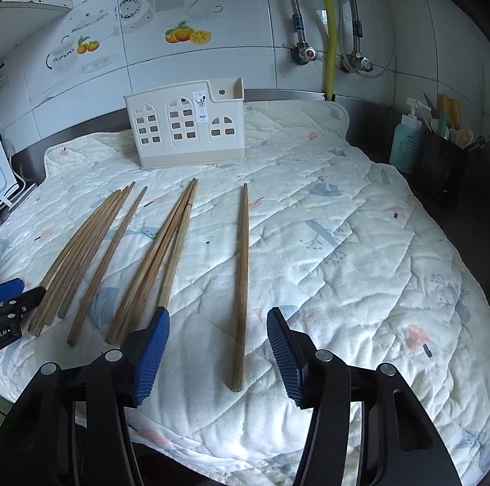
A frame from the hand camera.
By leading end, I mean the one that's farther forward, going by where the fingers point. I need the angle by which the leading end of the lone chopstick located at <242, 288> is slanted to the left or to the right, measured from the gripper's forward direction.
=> 7° to the right
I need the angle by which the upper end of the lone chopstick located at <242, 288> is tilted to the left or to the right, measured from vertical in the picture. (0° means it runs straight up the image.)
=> 2° to the right
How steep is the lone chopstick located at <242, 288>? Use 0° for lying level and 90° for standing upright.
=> 0°
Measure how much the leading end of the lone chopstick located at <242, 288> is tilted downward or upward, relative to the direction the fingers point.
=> 30° upward
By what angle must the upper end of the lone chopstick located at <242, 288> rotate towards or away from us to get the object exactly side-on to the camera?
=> Turn it 48° towards us
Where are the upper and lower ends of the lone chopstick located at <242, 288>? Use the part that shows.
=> <244, 183> and <236, 391>
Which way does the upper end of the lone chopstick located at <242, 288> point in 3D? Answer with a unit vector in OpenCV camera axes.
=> x=0.01, y=-0.66, z=0.75
